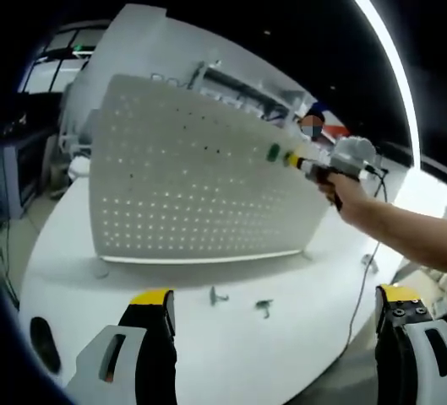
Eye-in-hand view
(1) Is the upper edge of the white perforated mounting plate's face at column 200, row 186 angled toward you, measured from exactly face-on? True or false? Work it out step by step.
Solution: Normal (right, down, forward): [0.36, 0.45, -0.82]
Result: true
